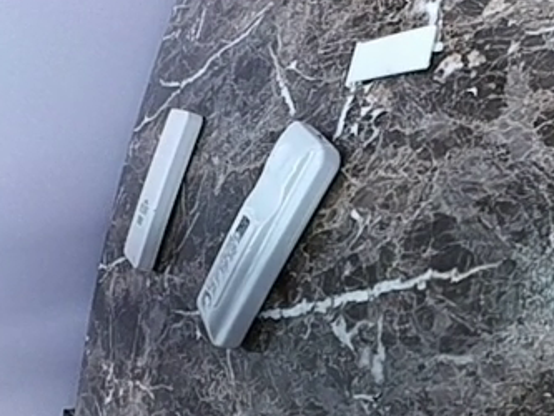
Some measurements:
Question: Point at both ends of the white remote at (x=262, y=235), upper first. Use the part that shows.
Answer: (x=317, y=131) and (x=210, y=341)

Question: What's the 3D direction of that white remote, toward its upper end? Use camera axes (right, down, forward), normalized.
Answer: [0.44, -0.85, -0.28]

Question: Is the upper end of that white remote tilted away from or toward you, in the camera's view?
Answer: Toward.

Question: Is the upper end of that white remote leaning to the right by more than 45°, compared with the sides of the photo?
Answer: No.

